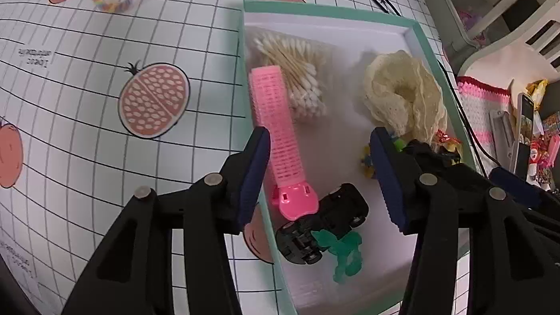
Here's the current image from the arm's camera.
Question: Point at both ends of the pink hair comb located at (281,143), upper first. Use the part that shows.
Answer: (265,66) and (301,218)

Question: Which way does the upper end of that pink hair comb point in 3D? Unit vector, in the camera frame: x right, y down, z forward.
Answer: [-0.22, -0.97, -0.12]

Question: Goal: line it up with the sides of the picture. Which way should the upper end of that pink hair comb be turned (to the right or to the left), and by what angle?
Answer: Turn it right by 13°

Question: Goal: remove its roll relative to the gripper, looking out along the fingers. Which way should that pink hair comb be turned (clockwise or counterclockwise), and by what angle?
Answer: Turn it CW by 15°

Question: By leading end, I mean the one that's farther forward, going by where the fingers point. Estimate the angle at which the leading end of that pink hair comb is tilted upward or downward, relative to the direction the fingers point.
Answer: Up by 63°

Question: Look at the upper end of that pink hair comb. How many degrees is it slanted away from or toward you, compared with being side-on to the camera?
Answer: Toward by 4°

